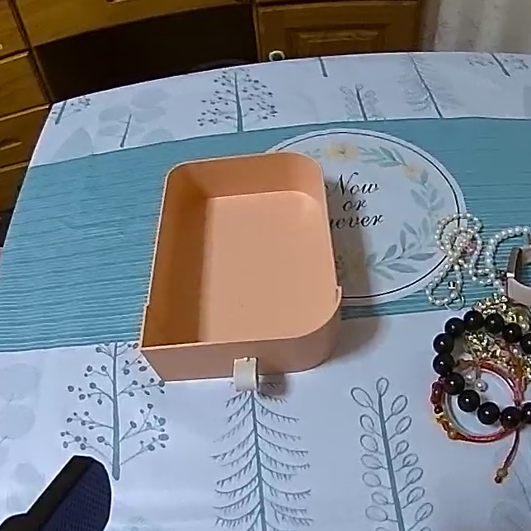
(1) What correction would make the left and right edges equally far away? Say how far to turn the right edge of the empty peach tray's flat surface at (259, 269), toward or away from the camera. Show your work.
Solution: Normal (right, down, forward): (-0.12, -0.58, -0.80)
Result: turn it 10 deg away from the camera
